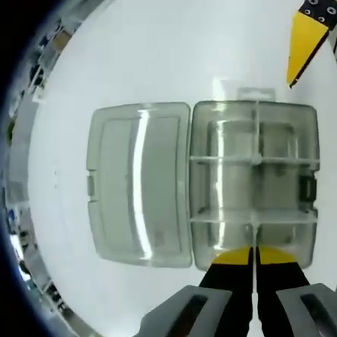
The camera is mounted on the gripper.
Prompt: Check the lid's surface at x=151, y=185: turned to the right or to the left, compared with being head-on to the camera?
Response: left

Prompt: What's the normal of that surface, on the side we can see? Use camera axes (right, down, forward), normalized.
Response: (-0.19, -0.05, -0.98)

